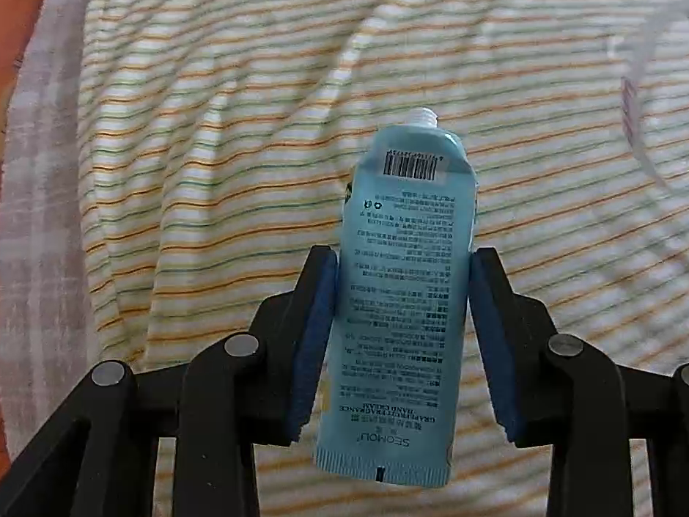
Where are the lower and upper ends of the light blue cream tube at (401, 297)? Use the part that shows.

(379, 482) and (422, 109)

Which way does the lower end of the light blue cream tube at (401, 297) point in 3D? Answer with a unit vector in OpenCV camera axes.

[-0.14, 0.98, -0.11]

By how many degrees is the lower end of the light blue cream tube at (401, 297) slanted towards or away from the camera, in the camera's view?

towards the camera by 3°

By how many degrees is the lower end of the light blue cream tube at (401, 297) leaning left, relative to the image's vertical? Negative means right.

6

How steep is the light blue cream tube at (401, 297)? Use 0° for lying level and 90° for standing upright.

7°

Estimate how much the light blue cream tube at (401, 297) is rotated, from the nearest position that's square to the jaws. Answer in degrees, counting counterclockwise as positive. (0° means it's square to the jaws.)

-8

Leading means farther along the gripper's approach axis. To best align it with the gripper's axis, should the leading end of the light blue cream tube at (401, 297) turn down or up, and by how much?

turn it down by 53°

